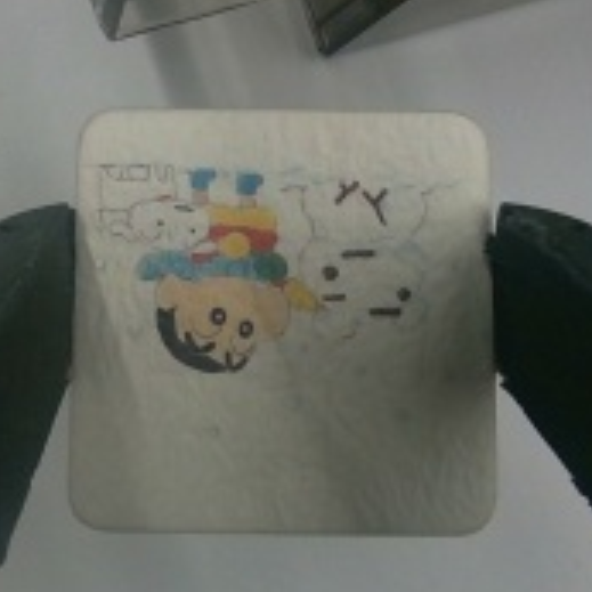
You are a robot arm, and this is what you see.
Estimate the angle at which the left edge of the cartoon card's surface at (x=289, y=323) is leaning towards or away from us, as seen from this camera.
5° towards
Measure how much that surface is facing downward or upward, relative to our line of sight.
3° down
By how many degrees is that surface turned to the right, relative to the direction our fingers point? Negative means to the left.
-1
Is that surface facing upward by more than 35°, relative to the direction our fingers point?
no
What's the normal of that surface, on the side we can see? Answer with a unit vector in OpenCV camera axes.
x=0.10, y=0.01, z=-0.99
